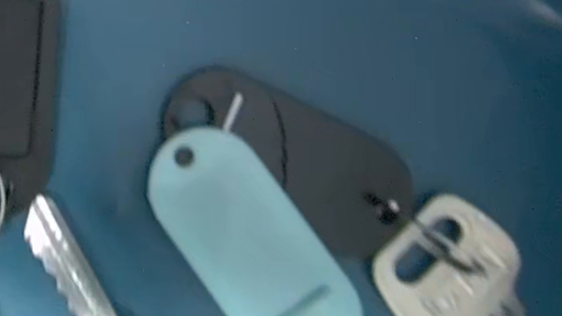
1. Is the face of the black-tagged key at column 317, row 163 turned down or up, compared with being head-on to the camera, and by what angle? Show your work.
Normal (right, down, forward): (0.33, 0.13, -0.93)
Result: Down by 8 deg
